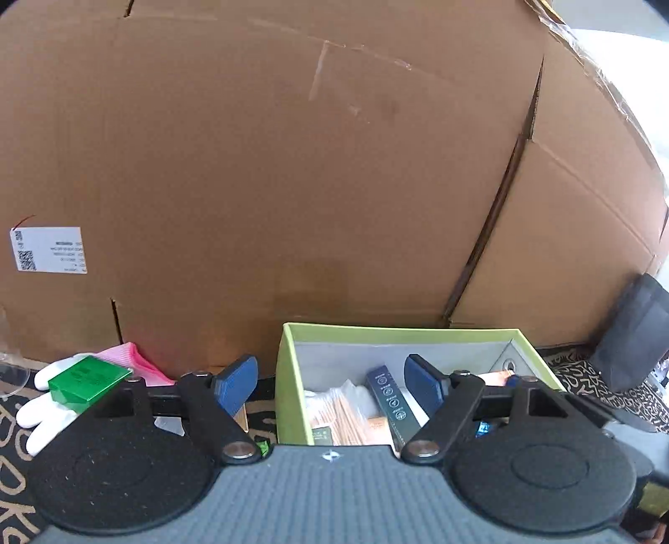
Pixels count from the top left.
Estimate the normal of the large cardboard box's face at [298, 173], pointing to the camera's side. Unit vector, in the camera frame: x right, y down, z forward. x=0.29, y=0.52, z=-0.80
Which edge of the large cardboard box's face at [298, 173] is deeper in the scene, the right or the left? the right edge
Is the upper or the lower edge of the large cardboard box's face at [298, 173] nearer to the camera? the upper edge
